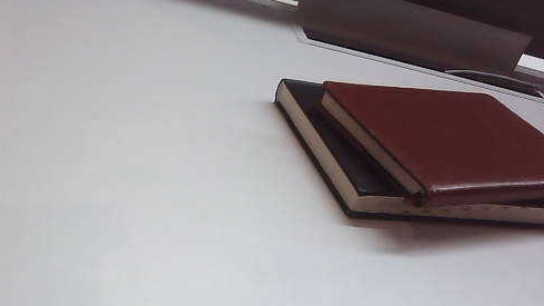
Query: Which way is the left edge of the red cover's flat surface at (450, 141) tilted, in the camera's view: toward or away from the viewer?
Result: Toward the viewer
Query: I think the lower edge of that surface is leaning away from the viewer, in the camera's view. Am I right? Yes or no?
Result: No
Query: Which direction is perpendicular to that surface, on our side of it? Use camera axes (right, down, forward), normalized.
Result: x=0.32, y=-0.82, z=-0.47
